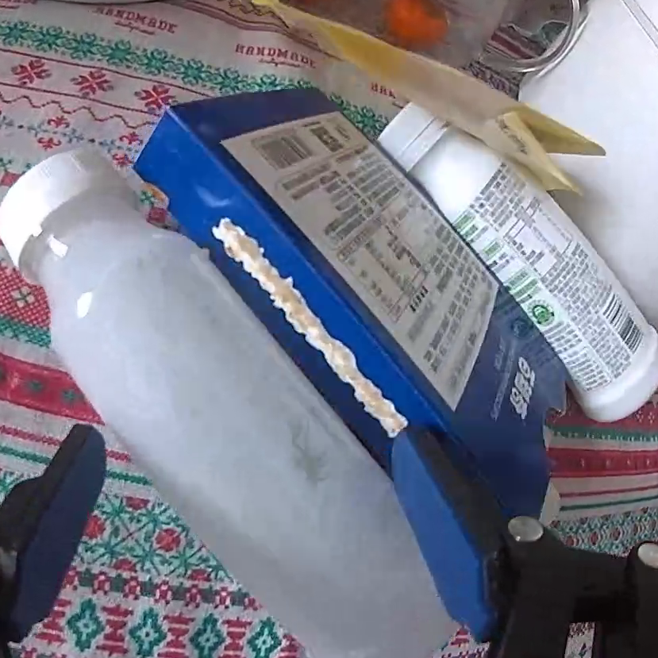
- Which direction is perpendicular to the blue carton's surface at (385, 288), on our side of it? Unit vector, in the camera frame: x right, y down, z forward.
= (0.63, -0.45, -0.63)
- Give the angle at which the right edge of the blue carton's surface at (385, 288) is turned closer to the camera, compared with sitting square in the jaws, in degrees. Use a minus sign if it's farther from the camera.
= -30
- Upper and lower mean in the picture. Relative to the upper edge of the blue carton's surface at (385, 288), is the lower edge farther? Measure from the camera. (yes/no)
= no
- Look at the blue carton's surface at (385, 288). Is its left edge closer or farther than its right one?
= closer
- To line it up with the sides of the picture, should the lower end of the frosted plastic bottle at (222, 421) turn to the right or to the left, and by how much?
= turn it 39° left
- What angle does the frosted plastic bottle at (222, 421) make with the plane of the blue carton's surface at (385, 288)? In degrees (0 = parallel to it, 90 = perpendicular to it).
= 5°
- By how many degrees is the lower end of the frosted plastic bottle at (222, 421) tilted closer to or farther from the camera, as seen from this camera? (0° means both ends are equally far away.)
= 2° closer
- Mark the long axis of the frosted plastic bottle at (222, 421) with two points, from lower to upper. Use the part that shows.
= (429, 656) and (34, 166)
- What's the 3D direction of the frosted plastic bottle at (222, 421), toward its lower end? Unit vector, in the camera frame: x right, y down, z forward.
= (0.64, 0.76, -0.04)
